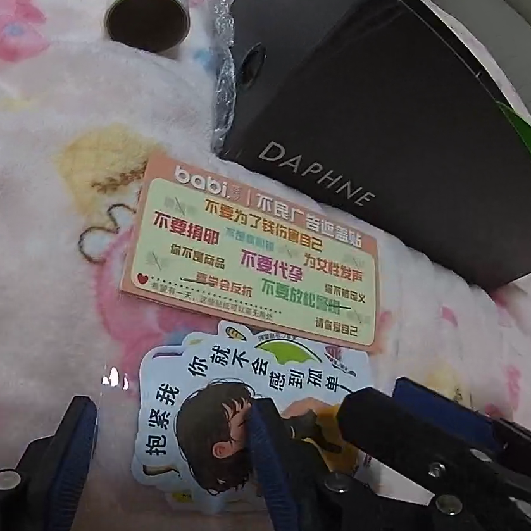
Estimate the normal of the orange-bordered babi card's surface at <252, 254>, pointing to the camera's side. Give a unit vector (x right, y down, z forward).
x=0.56, y=-0.38, z=-0.74
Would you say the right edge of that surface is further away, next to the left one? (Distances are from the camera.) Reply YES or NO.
YES
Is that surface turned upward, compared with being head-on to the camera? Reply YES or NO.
YES
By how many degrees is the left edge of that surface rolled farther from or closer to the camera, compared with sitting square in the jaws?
closer to the camera by 20 deg
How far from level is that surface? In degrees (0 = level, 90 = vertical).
4 deg
